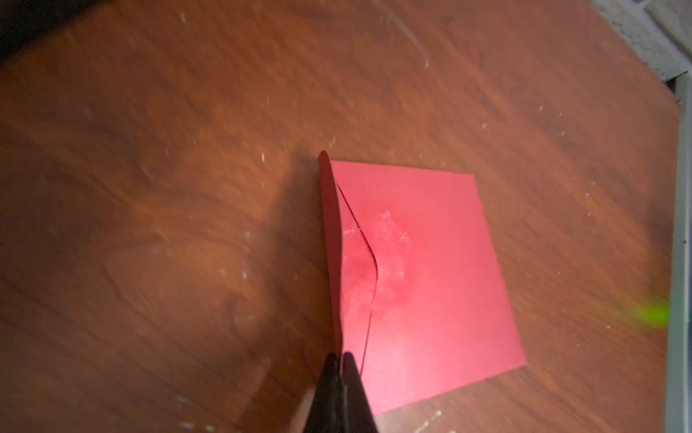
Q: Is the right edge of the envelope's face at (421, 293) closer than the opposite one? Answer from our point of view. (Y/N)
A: N
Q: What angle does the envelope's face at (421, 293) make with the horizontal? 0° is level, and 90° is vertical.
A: 5 degrees
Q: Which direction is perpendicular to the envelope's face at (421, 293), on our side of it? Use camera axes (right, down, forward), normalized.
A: [0.40, -0.25, -0.88]
